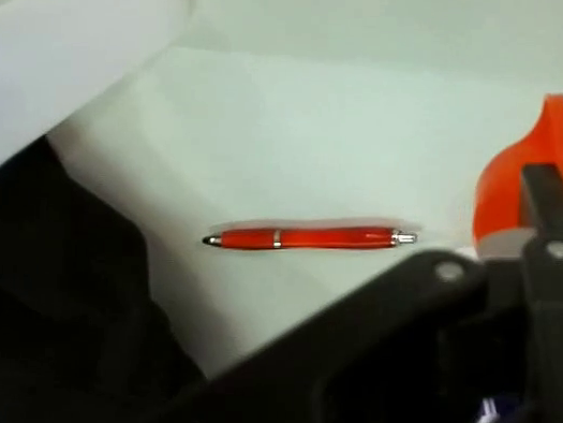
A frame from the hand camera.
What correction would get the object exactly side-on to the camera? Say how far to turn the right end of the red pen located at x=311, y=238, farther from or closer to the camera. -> Turn it farther from the camera by 27°.
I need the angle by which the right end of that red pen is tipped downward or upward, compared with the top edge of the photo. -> Upward by 1°.
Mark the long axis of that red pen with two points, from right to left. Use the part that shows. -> x=416, y=237 and x=203, y=239
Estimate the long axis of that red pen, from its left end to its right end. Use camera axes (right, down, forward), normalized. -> [0.88, -0.01, -0.48]
